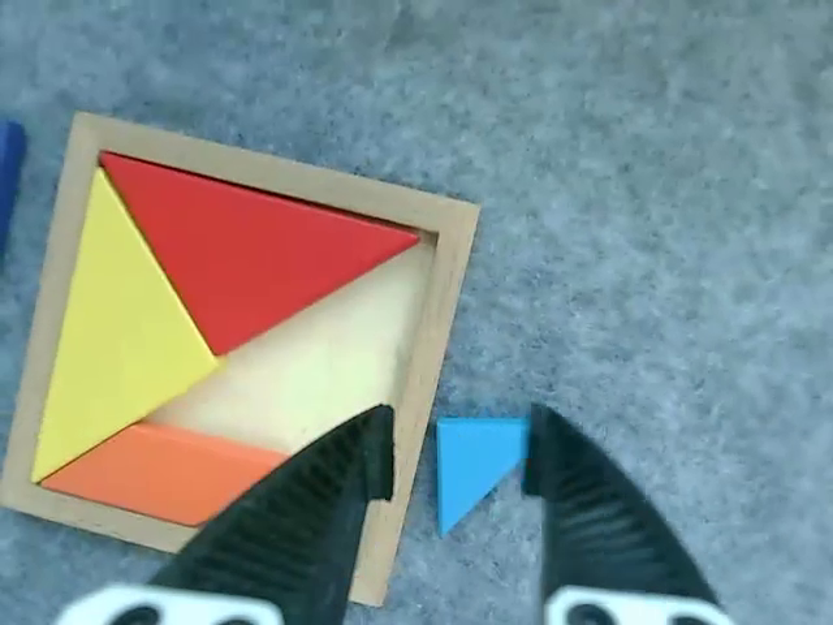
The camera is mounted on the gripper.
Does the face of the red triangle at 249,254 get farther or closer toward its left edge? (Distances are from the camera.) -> Farther
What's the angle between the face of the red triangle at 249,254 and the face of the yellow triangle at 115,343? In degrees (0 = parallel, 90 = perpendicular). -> 1 degree
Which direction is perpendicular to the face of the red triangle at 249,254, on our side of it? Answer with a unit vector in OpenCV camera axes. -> (-0.07, 0.04, -1.00)
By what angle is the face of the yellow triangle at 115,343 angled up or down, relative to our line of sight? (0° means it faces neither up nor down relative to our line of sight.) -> Down by 5 degrees
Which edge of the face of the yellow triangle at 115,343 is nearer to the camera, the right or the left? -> Right
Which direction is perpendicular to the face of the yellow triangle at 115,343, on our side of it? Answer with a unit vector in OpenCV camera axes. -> (-0.09, 0.02, -1.00)
